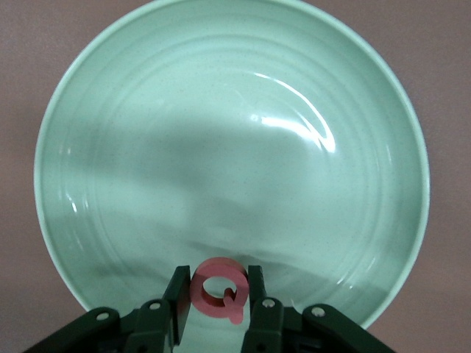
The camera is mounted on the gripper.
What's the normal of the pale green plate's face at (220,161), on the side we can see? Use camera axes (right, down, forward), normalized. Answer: [-0.09, 0.12, -0.99]
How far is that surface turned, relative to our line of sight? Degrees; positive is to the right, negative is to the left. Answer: -8
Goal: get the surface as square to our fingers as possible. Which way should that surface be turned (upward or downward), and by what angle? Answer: turn it up by 1 degree
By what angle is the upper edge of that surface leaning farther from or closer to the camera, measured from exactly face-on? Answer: closer by 4 degrees
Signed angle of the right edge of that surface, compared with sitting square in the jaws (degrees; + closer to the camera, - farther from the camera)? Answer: 5
